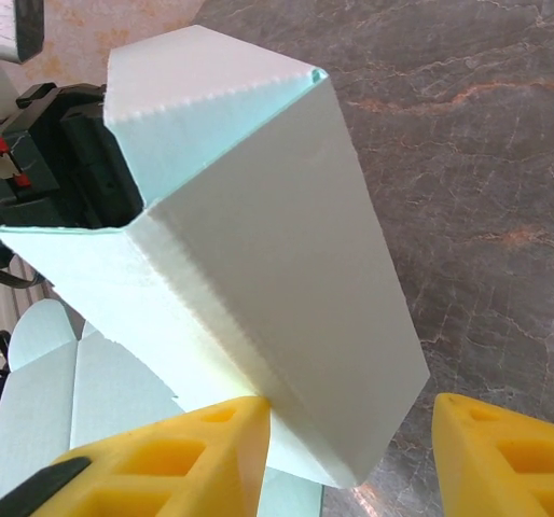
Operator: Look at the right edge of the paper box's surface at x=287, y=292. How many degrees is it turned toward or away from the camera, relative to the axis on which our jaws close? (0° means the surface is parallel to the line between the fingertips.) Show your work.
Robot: Normal (right, down, forward): [0.59, 0.19, -0.79]
Line between the fingertips: [0.99, 0.00, -0.17]
Result: 45 deg away
